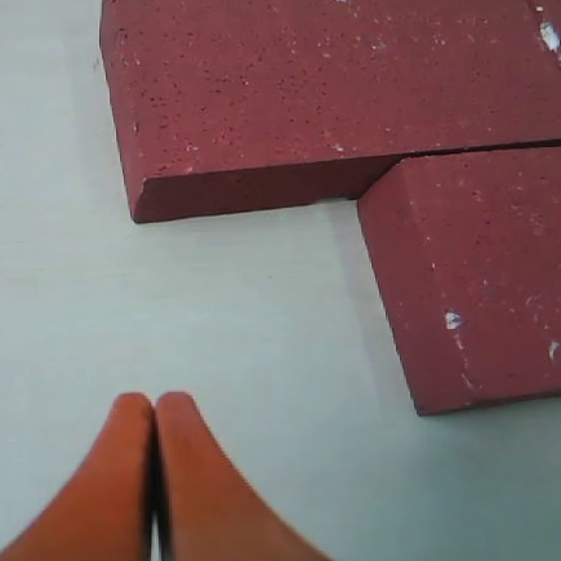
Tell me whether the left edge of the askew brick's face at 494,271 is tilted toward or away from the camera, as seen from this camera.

toward

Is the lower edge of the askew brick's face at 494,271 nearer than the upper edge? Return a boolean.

true

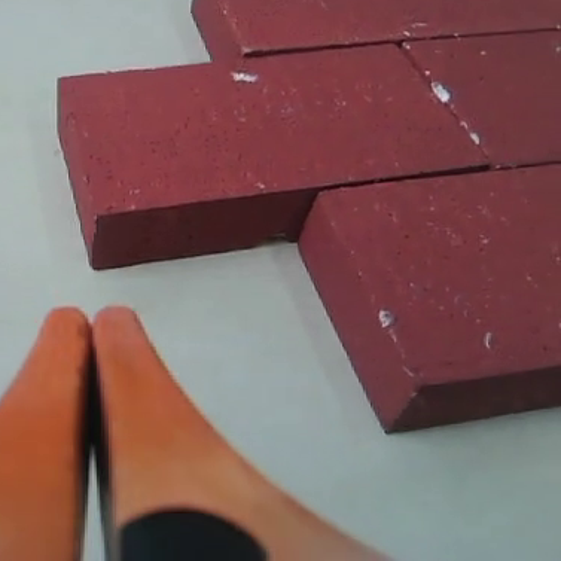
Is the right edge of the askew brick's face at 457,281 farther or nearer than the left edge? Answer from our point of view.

farther

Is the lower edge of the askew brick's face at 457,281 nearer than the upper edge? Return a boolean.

true

